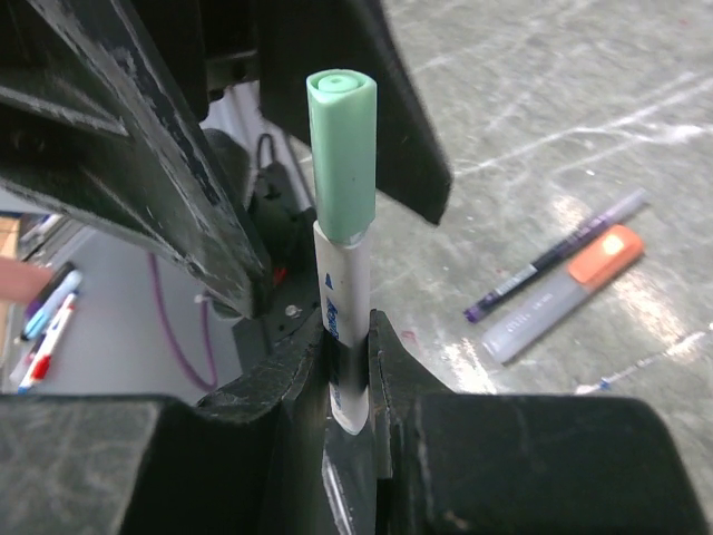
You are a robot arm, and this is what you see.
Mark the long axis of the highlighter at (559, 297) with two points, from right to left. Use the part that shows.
(636, 234) and (490, 353)
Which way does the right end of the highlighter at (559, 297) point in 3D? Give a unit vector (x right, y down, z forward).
x=0.69, y=-0.67, z=-0.27
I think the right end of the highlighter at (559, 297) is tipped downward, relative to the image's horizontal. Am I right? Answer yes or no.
no
